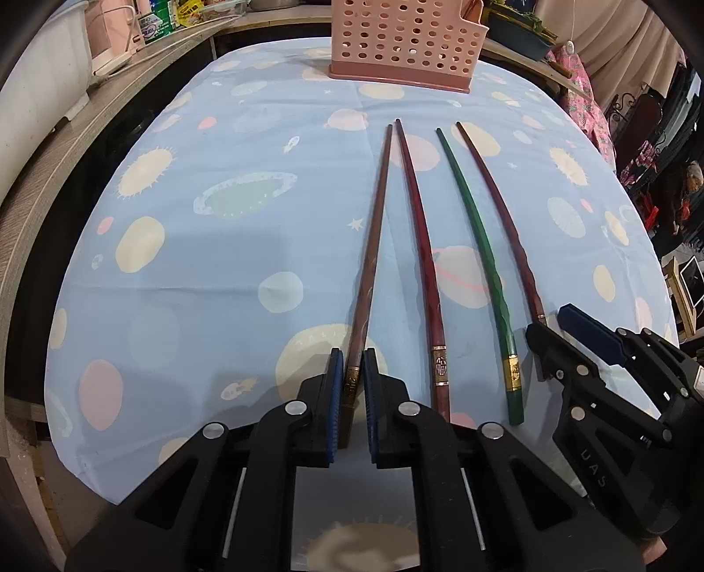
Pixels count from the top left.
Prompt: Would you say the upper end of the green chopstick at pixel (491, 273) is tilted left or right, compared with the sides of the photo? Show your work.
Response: Ends: upper (437, 128); lower (516, 425)
Result: Left.

